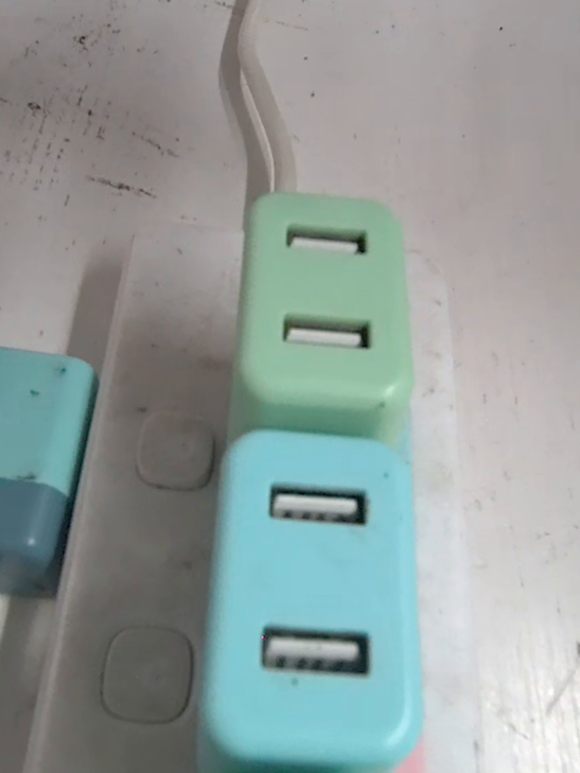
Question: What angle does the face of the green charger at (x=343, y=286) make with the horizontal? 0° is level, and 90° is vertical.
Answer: 2°.

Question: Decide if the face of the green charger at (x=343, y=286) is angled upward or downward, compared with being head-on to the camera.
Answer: Up.

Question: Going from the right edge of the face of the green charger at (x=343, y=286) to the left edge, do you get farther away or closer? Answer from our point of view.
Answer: Closer.

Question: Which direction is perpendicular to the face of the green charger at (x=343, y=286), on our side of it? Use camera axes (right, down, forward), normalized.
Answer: [0.10, -0.59, -0.80]

